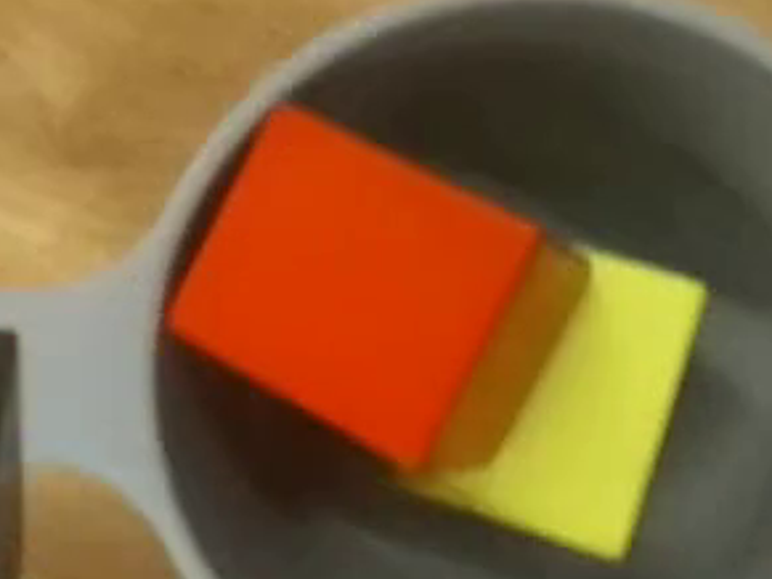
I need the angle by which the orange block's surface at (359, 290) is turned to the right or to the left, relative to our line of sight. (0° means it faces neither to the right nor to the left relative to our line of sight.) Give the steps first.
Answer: Normal (right, down, forward): (-0.09, -0.01, -1.00)
Result: 6° left
